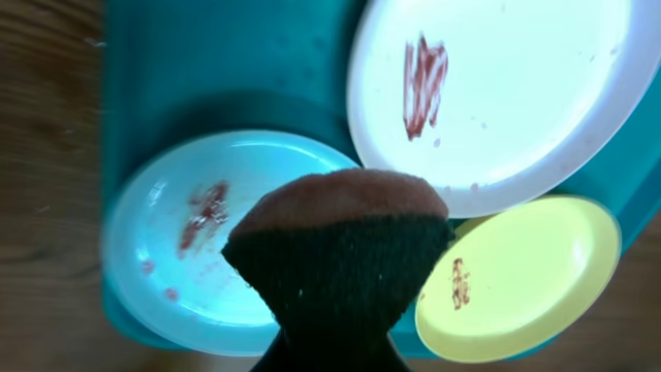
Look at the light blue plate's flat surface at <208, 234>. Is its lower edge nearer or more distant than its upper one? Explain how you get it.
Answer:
Normal (right, down, forward): [0.17, 0.47, -0.87]
Result: more distant
